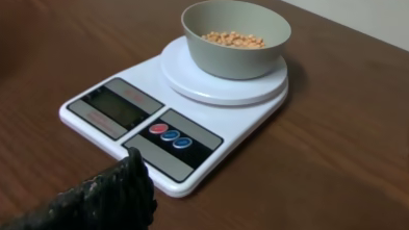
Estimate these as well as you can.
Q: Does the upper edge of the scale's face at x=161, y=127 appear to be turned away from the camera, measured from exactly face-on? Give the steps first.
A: Normal (right, down, forward): [-0.04, -0.70, -0.71]
Result: Yes
